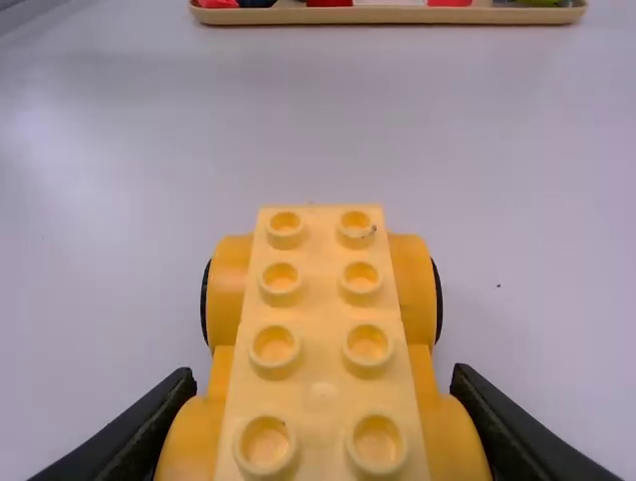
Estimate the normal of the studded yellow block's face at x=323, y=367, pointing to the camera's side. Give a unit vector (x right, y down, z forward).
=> [0.00, -0.69, -0.72]
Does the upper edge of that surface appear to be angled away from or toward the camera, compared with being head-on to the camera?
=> Away
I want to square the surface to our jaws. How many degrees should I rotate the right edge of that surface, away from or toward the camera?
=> Turn it toward the camera by 1°
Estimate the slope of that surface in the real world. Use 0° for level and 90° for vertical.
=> 3°
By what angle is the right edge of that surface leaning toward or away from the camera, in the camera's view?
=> 0°
